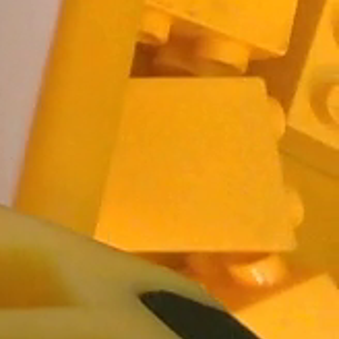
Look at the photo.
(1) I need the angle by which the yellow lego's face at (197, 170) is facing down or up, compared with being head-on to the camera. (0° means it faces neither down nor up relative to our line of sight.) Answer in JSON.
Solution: {"direction": "down", "degrees": 1}
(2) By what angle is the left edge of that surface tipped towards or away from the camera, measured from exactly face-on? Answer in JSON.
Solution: {"direction": "towards", "degrees": 30}
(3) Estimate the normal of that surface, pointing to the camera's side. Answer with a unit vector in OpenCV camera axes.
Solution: [0.47, 0.02, -0.88]
